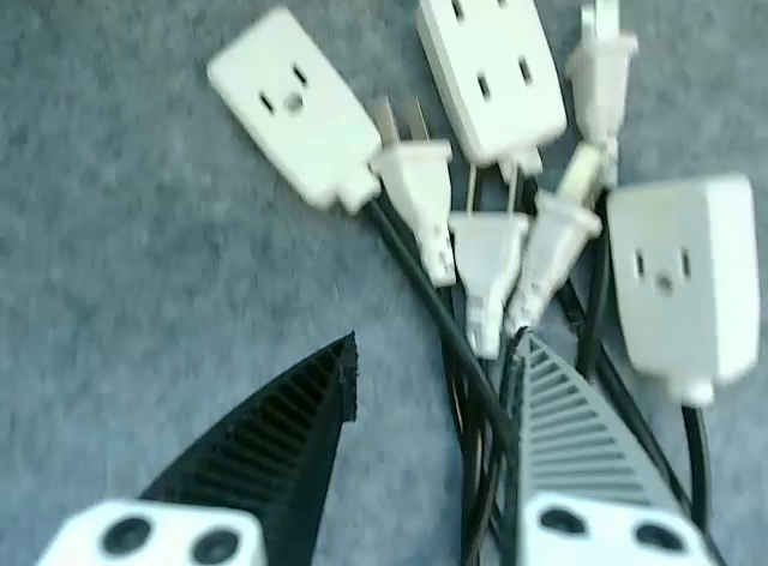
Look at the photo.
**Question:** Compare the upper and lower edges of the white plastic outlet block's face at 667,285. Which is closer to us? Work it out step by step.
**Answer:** Normal (right, down, forward): [-0.79, 0.19, -0.58]
Result: Upper.

